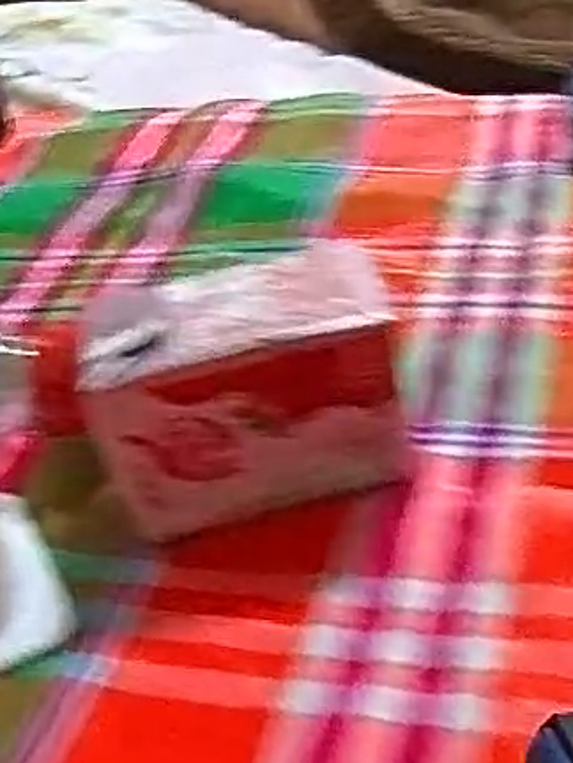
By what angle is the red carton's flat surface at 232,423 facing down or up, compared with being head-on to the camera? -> 36 deg down.
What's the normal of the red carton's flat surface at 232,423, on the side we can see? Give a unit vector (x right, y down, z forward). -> [0.20, 0.56, -0.81]
